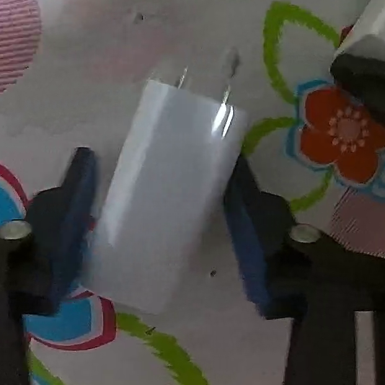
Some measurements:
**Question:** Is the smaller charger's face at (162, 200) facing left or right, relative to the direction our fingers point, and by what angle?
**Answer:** 1 degree right.

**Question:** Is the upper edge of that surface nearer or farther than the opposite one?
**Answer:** Nearer.

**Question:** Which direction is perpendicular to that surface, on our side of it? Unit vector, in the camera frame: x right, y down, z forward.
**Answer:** [0.13, 0.24, -0.96]

